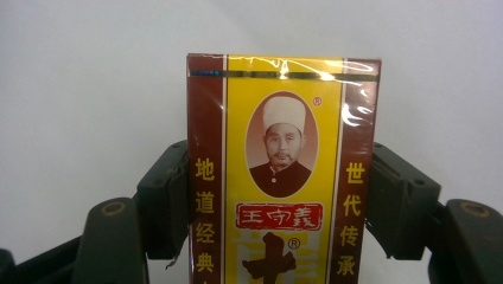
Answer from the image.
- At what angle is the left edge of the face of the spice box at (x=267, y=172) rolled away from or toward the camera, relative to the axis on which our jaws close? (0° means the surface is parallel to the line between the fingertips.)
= 0°
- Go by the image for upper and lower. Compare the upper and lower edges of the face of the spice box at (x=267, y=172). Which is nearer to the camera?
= upper
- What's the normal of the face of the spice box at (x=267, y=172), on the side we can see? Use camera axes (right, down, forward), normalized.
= [0.00, 0.16, -0.99]
